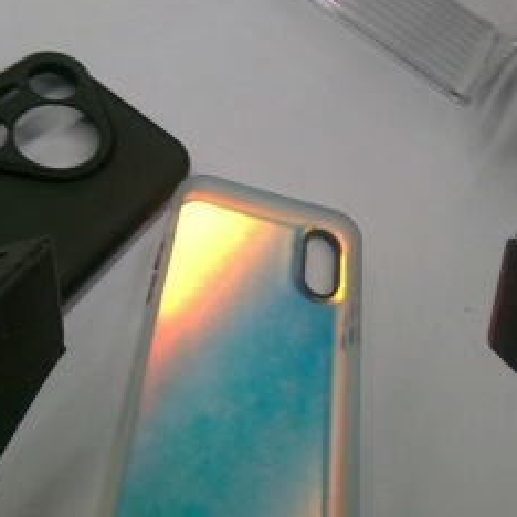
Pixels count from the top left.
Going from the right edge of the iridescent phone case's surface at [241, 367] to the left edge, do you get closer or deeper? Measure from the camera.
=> Closer
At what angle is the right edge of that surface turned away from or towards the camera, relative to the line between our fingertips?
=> 16° away
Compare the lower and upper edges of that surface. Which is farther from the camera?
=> Upper
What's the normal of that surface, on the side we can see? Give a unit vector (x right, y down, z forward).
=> [0.33, -0.44, -0.84]
